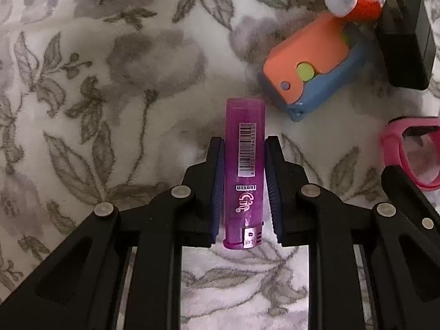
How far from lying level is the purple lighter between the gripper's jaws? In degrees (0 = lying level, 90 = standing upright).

7 degrees

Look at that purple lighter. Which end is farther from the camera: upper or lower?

lower

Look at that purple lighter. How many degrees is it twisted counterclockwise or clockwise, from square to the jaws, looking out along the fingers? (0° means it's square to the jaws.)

0 degrees

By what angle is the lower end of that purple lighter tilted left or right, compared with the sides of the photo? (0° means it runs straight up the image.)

0 degrees

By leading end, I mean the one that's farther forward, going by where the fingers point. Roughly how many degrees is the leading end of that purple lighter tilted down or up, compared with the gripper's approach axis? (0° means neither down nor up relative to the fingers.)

65 degrees up

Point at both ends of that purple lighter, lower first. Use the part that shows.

(243, 249) and (243, 98)

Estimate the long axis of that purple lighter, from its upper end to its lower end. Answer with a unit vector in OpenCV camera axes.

[0.00, 0.98, 0.18]

